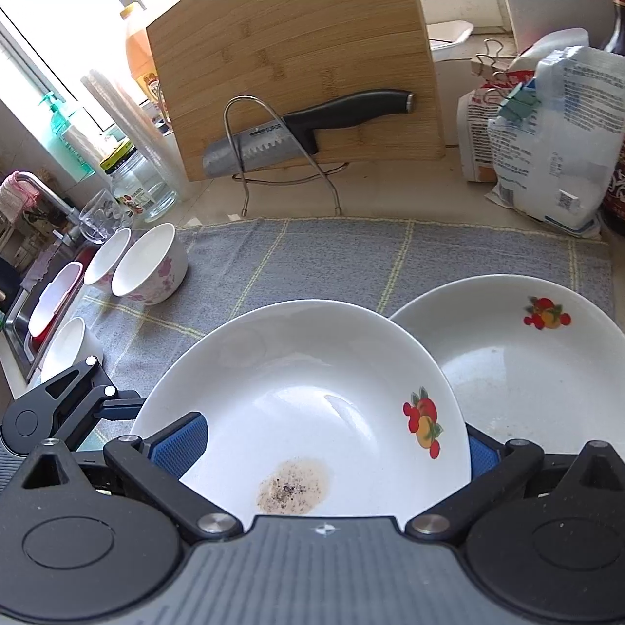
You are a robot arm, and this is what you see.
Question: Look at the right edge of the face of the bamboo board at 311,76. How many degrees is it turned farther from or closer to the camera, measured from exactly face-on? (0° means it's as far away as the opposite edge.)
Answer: closer by 34 degrees

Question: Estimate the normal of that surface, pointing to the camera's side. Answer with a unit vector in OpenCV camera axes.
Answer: x=-0.55, y=0.52, z=-0.65

